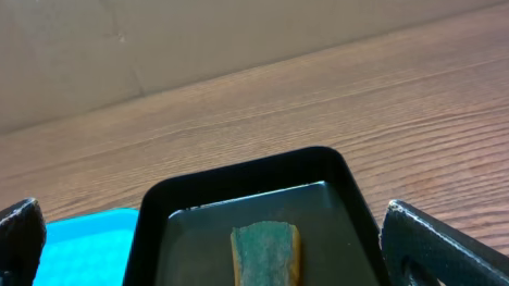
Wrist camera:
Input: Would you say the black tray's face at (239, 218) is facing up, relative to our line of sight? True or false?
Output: True
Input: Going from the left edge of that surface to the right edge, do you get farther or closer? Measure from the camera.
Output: Closer
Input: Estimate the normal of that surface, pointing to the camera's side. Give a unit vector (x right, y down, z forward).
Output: [-0.24, -0.78, -0.58]
